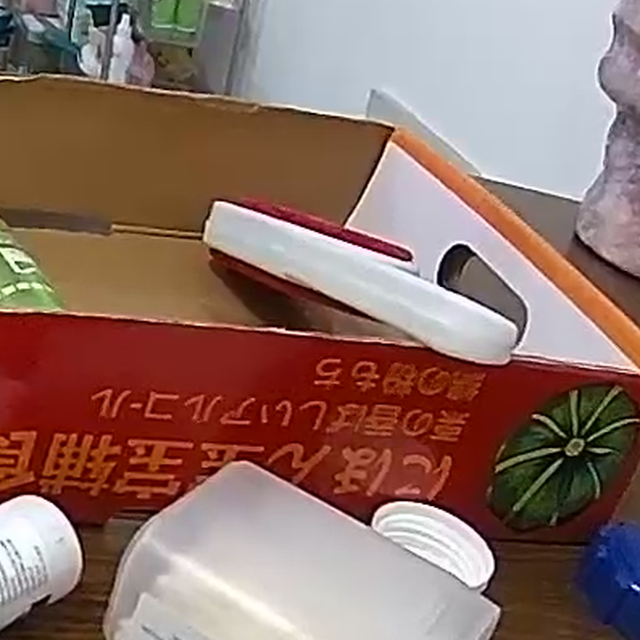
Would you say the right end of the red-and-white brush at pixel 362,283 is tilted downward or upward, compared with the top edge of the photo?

down

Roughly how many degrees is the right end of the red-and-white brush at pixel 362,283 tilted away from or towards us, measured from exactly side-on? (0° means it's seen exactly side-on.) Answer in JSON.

{"direction": "towards", "degrees": 63}

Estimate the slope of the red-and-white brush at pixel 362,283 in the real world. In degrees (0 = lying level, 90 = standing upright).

16°

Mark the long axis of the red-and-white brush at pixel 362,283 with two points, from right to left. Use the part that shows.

514,354 and 208,217

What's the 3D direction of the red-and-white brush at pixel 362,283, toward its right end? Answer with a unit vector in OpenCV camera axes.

[0.41, 0.21, -0.89]

